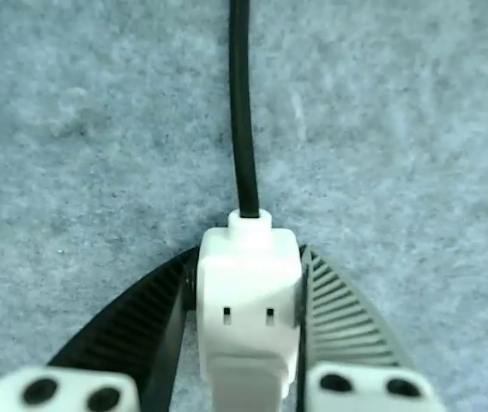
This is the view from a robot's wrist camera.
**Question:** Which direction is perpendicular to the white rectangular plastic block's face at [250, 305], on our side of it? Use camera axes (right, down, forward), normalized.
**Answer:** [-0.01, 0.29, -0.96]

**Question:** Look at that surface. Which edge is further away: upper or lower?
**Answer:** lower

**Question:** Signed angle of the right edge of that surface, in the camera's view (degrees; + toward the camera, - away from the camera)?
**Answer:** 0

